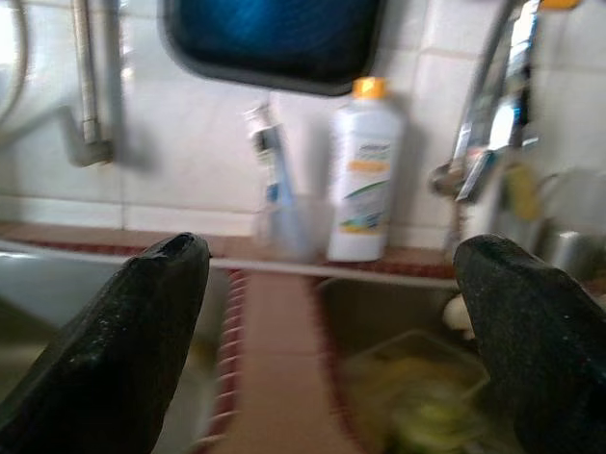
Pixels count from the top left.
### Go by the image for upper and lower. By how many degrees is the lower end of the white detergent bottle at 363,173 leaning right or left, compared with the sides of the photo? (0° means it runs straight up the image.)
4 degrees left

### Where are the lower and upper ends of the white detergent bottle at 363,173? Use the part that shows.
357,263 and 370,77

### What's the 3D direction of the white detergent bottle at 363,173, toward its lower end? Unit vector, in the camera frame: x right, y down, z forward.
(-0.04, 0.97, 0.25)

